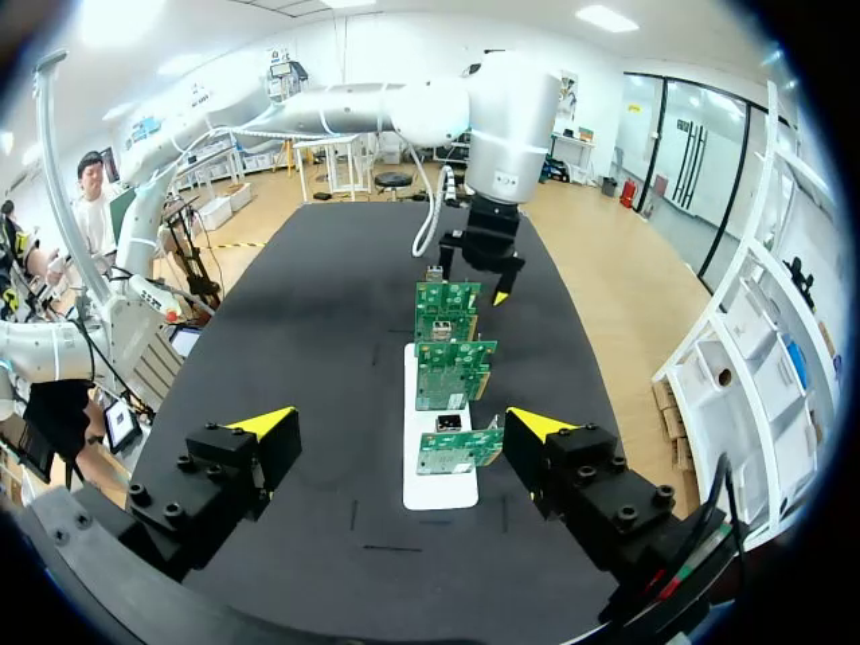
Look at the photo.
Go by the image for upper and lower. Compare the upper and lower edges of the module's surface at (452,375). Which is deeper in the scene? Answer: the lower edge
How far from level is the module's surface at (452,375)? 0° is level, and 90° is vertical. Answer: 90°
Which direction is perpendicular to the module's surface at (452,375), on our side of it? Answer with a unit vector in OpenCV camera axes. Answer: (0.03, 0.72, -0.69)
